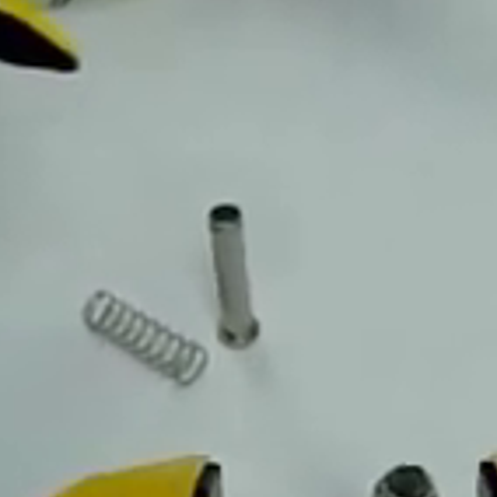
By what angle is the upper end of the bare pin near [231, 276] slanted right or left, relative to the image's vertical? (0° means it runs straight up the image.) Left by 6°
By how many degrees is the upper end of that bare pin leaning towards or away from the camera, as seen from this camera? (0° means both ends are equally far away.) Towards by 43°
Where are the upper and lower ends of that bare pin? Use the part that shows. [224, 204] and [239, 349]
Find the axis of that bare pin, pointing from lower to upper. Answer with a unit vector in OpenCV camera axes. (-0.06, -0.76, -0.65)
